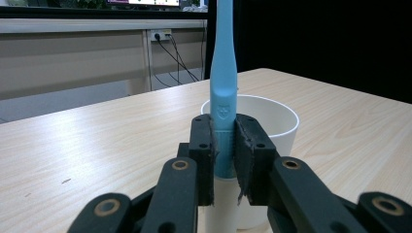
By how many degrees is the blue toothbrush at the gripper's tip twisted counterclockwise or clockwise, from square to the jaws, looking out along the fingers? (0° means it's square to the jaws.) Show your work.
Ends: upper 223,0; lower 224,178
Axis, lower to upper (right, down, forward): [-0.02, -0.98, -0.21]
Fingers: [0.00, -0.30, 0.95]
Result: 1 degree counterclockwise.
